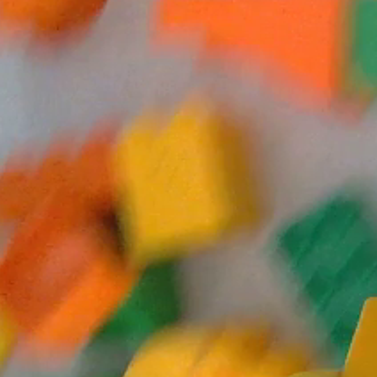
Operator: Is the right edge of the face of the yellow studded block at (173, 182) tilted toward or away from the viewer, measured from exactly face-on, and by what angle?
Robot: toward by 31 degrees
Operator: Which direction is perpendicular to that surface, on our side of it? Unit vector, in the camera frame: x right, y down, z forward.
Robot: x=-0.50, y=-0.04, z=-0.87
